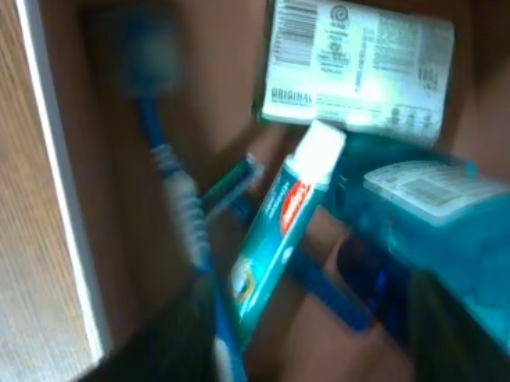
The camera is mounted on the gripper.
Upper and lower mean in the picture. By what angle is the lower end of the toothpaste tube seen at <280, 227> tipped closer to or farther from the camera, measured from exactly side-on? 15° farther from the camera
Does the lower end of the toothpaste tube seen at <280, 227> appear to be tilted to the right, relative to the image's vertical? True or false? false
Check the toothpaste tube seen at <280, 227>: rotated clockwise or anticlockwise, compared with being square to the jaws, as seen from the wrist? clockwise
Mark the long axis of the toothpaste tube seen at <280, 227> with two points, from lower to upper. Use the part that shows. <226, 338> and <328, 125>
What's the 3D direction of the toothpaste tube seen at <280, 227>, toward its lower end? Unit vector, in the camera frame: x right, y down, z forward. (-0.42, 0.89, 0.19)
